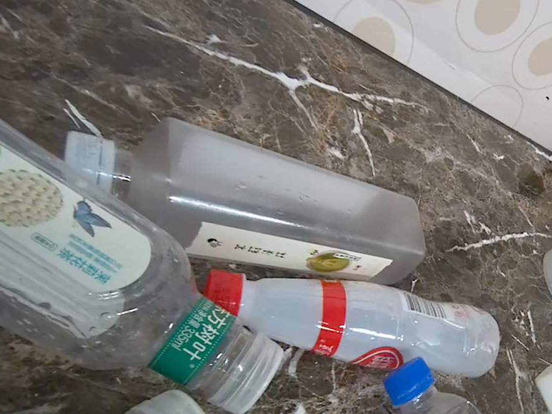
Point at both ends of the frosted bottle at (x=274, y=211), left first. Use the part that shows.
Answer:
(x=64, y=153) and (x=424, y=252)
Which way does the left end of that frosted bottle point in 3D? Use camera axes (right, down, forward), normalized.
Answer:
(-0.93, -0.22, -0.29)
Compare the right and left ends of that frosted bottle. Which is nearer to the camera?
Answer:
the left end
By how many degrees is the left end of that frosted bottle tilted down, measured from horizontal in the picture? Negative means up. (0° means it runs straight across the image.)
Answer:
-15
